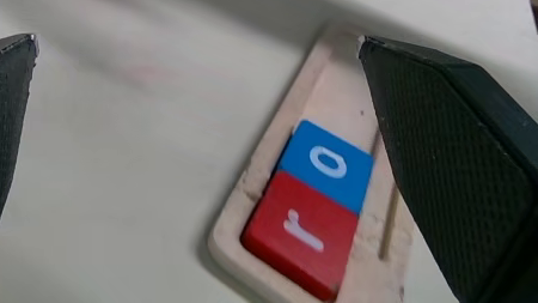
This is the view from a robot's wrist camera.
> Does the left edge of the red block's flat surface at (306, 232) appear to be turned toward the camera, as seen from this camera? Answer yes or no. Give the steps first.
Normal (right, down, forward): x=0.38, y=-0.59, z=-0.72
Result: yes
